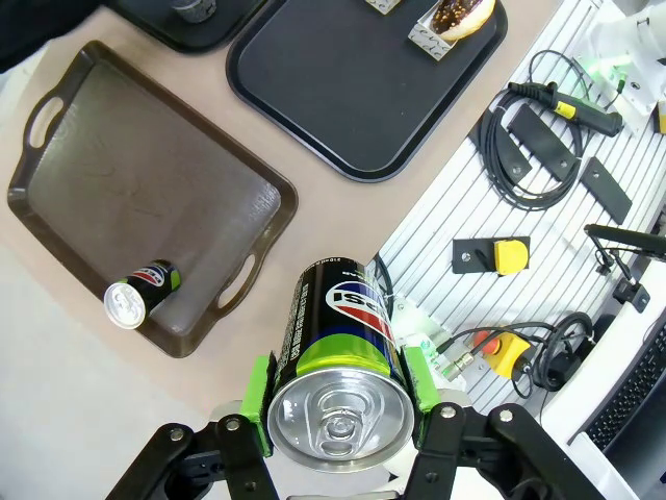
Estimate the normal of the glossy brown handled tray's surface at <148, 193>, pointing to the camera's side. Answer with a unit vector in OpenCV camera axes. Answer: [0.03, 0.18, -0.98]
